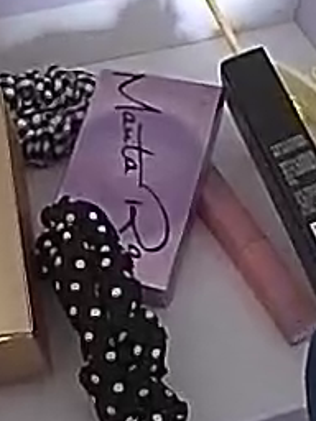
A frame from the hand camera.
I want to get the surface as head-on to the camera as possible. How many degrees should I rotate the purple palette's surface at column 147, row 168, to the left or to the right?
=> turn it right by 1°
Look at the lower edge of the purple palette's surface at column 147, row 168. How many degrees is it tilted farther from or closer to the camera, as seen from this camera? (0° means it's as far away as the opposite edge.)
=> closer by 30°
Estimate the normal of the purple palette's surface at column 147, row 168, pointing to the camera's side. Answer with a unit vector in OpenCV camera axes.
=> (-0.01, -0.47, -0.88)
